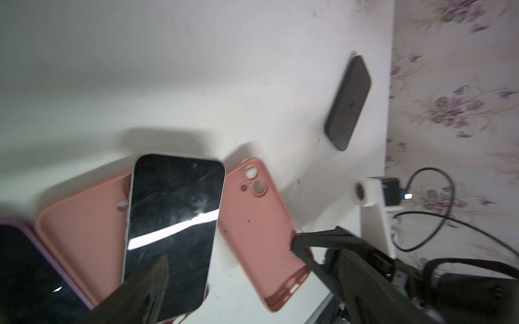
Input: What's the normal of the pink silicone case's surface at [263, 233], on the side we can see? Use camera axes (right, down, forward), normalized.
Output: (0.39, -0.04, -0.92)
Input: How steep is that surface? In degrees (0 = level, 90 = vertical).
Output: 19 degrees
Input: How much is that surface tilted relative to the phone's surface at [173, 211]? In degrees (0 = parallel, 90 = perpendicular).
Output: 17 degrees
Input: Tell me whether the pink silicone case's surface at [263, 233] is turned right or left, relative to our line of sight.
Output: right
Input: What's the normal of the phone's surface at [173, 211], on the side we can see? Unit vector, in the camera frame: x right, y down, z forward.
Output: (0.52, 0.21, -0.83)
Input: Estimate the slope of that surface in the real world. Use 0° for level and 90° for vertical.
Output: 8 degrees
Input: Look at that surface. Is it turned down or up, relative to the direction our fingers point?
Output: up
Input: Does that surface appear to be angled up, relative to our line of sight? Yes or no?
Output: no
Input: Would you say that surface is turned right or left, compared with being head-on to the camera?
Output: right
